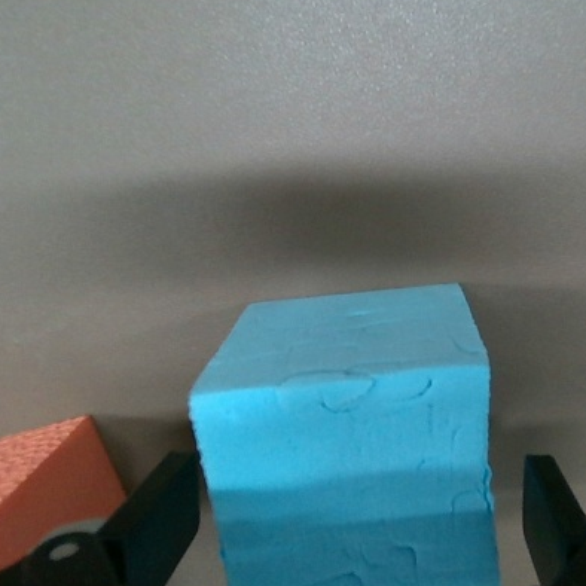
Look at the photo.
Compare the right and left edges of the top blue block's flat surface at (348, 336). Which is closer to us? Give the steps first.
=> Normal (right, down, forward): x=-0.14, y=-0.96, z=-0.25
Result: Right
